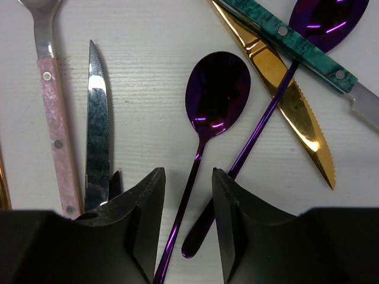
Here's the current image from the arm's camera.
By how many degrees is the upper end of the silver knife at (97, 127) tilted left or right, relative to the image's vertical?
left by 1°
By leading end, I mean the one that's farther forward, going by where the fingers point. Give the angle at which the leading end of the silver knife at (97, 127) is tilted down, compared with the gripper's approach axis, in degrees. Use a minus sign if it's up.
-43
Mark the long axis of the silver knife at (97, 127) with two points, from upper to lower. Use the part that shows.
(96, 41) and (99, 210)
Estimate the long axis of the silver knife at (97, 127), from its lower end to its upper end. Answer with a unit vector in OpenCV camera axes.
x=-0.01, y=-1.00, z=-0.04
